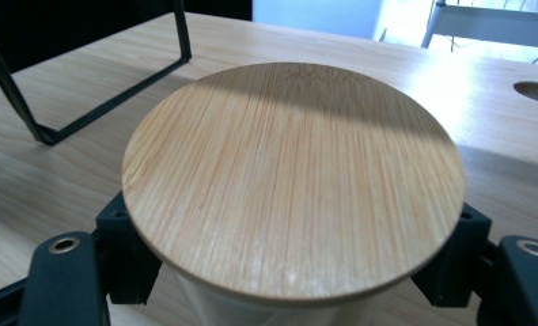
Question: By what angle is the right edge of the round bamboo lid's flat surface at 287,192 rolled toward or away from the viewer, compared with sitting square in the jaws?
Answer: 1 degree toward the viewer

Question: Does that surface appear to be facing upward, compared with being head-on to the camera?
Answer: yep

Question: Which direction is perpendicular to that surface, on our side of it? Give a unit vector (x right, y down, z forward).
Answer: [0.03, -0.74, -0.67]

